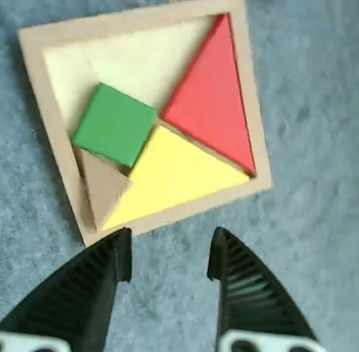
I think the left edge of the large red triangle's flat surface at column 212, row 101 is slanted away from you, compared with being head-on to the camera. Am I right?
no
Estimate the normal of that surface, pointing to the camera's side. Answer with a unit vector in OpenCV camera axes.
(0.37, 0.18, -0.91)
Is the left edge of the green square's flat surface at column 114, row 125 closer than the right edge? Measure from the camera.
yes
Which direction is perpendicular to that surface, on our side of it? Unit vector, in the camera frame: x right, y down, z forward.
(0.34, 0.19, -0.92)
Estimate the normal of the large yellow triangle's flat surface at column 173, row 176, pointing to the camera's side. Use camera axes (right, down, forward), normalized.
(0.35, 0.20, -0.92)
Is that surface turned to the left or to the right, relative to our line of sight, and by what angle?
20° right
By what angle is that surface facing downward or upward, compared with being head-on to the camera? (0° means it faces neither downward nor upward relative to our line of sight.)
12° down
